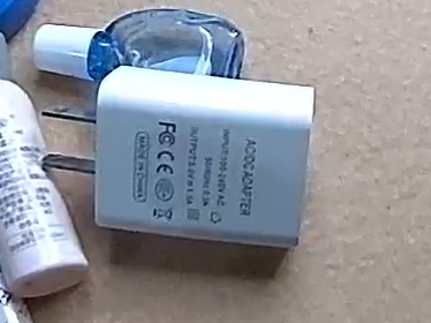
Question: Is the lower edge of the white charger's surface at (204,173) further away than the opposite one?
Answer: yes

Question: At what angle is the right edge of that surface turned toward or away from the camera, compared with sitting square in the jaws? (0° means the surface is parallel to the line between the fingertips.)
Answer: toward the camera by 6°

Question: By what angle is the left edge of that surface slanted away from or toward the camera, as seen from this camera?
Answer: away from the camera by 10°

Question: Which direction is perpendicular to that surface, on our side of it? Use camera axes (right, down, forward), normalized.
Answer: [-0.14, 0.29, -0.94]

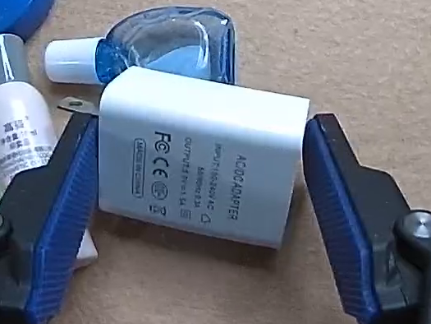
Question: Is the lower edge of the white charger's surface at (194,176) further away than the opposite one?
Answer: yes

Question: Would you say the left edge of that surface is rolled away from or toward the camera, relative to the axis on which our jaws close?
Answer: away from the camera

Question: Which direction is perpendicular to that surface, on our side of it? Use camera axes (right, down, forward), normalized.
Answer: [-0.20, 0.47, -0.86]

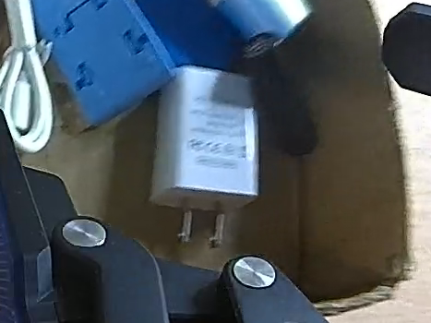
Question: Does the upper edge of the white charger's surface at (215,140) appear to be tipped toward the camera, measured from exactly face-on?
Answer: no

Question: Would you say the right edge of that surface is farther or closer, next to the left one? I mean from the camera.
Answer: farther

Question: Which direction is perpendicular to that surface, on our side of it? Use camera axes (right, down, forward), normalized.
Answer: [0.40, -0.32, -0.86]

